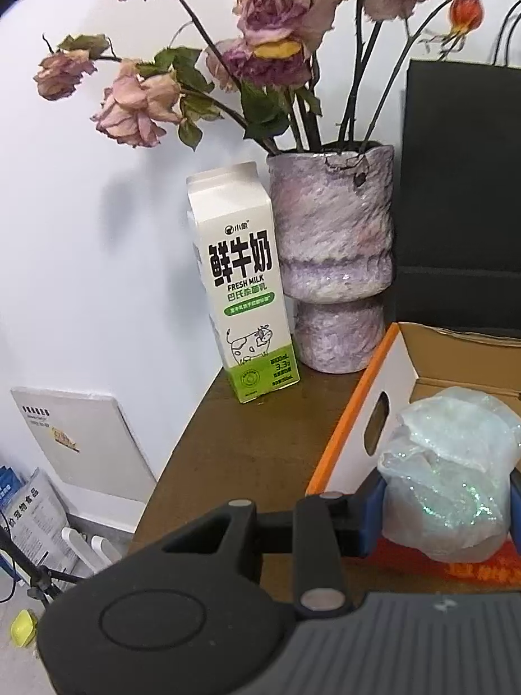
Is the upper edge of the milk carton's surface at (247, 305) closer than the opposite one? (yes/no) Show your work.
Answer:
Normal (right, down, forward): (0.29, 0.42, -0.86)
Result: Yes
